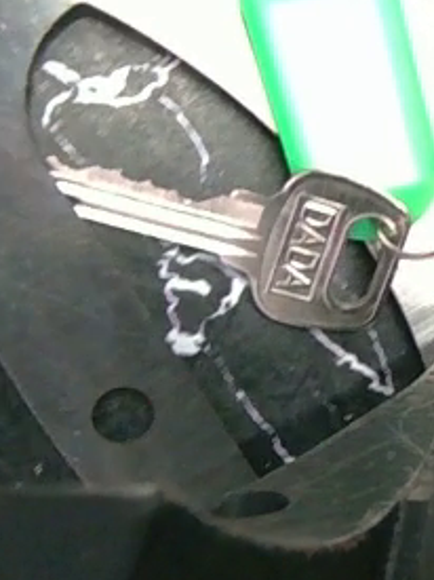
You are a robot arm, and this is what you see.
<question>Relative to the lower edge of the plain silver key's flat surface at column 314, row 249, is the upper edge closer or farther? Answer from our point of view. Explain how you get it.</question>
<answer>Normal (right, down, forward): x=0.03, y=0.29, z=-0.96
Result: closer</answer>
